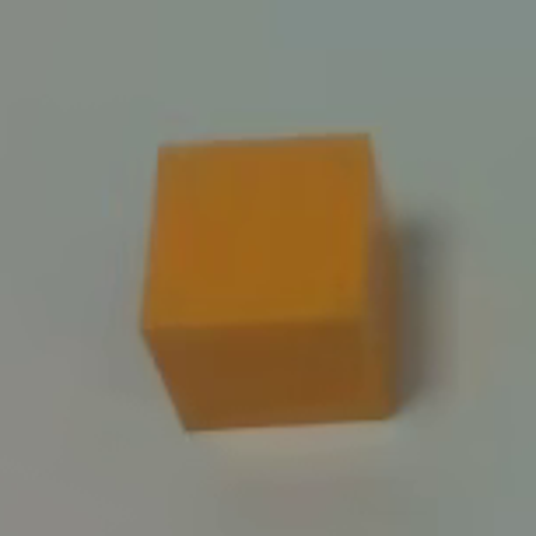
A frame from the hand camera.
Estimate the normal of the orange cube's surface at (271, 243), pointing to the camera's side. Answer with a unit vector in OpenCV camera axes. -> (-0.16, -0.51, -0.84)
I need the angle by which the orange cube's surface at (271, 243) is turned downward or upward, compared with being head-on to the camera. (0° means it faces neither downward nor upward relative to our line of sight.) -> 32° up.
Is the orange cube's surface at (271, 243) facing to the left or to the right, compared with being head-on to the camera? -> Left.
